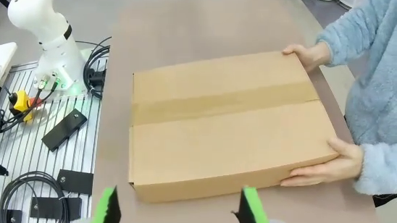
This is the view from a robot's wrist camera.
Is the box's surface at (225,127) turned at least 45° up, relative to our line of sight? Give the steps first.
Normal (right, down, forward): x=-0.01, y=-0.59, z=-0.81
Result: No.
